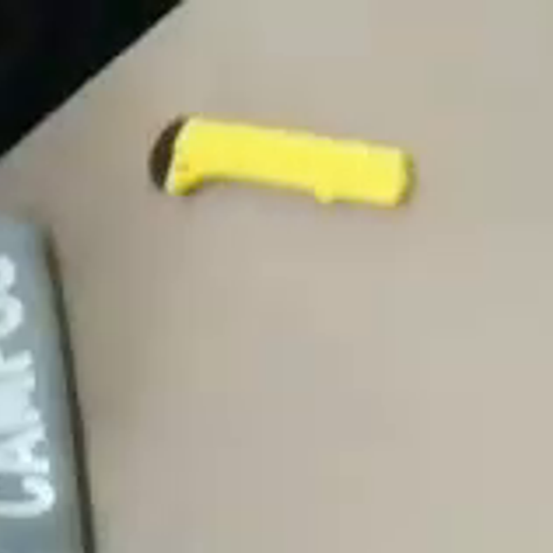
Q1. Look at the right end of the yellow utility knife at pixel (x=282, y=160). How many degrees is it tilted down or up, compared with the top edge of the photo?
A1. down by 9°

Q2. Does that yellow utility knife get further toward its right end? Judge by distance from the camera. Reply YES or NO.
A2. NO

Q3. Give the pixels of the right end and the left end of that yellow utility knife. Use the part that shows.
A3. (x=410, y=183) and (x=152, y=144)

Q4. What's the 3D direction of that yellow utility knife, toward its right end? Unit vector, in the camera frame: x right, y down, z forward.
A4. x=0.70, y=0.16, z=-0.70

